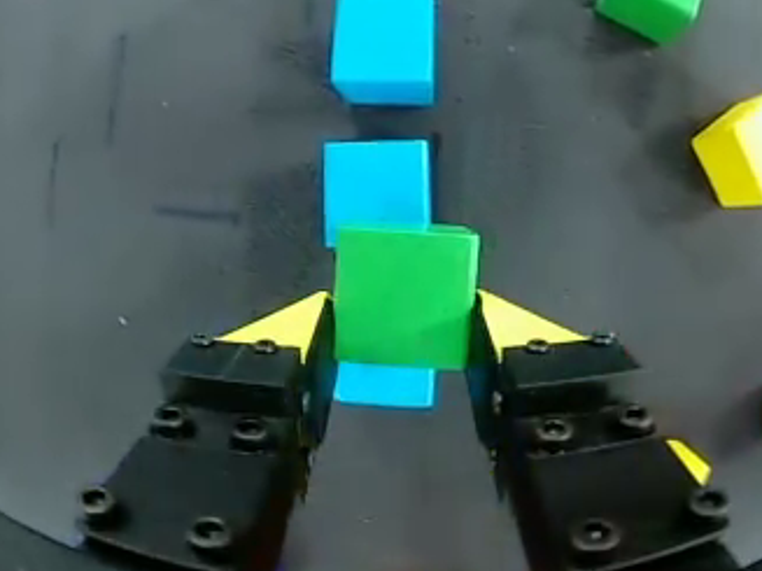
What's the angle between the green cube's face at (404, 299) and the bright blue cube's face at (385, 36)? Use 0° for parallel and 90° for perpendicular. 3 degrees.
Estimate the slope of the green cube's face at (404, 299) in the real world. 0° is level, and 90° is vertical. 2 degrees.
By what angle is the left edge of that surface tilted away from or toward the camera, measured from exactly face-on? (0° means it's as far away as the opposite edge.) 2 degrees away from the camera.
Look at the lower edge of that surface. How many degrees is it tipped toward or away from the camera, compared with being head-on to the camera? 8 degrees away from the camera.
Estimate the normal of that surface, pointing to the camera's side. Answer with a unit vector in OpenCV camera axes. x=-0.08, y=0.11, z=-0.99
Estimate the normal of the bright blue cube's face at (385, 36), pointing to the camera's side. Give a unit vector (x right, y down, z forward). x=-0.10, y=0.14, z=-0.98
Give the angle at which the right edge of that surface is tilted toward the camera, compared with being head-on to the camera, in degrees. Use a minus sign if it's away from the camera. 6
